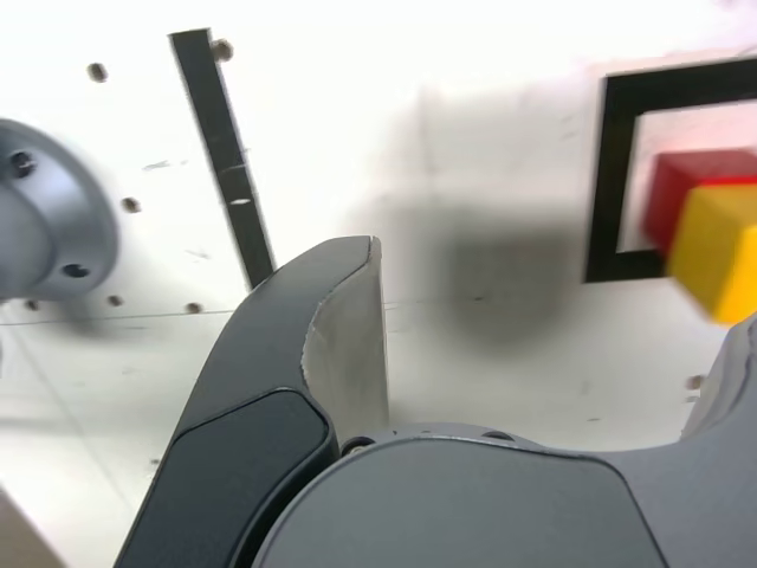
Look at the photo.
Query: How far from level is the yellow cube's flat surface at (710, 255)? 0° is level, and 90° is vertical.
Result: 87°
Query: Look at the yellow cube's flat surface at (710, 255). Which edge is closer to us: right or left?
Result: The right edge
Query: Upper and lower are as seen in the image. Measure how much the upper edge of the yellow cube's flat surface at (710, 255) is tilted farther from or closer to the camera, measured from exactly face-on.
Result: 1° farther from the camera
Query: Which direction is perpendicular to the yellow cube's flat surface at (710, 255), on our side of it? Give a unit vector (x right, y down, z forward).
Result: x=-0.99, y=0.00, z=0.15
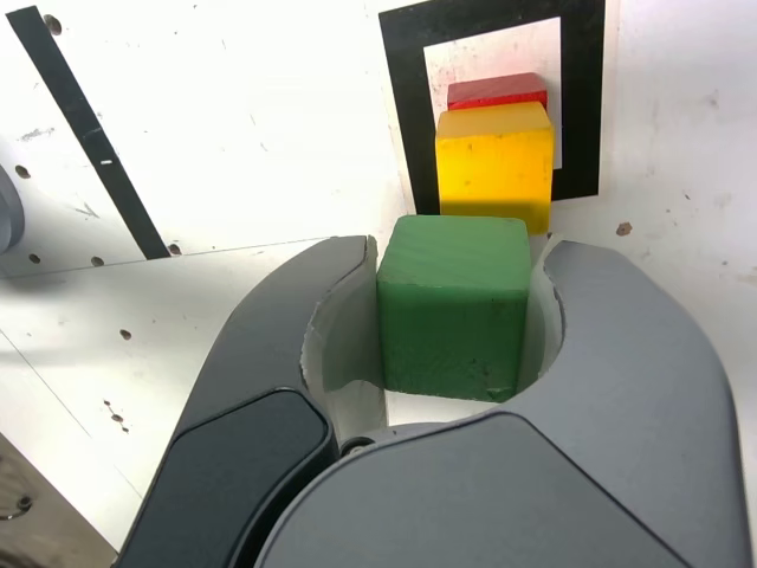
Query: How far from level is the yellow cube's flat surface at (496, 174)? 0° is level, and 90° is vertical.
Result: 4°
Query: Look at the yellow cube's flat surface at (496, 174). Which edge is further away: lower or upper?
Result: The lower edge
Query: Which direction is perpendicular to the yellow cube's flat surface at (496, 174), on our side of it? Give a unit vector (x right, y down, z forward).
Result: x=-0.18, y=0.51, z=-0.84
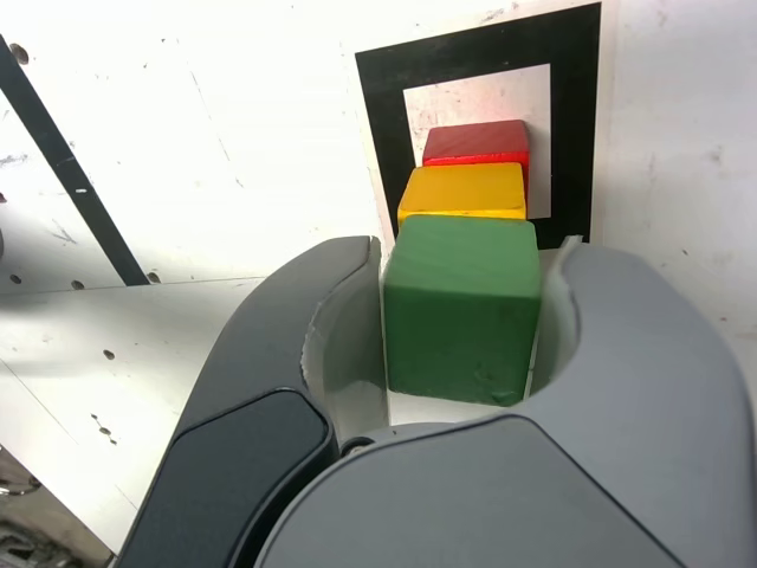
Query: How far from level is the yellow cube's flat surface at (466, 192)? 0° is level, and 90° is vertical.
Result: 89°
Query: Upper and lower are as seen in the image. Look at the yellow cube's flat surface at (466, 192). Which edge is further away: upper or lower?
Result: The upper edge
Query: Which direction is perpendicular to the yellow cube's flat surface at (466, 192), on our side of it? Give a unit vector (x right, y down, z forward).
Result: x=-0.13, y=-0.80, z=-0.58
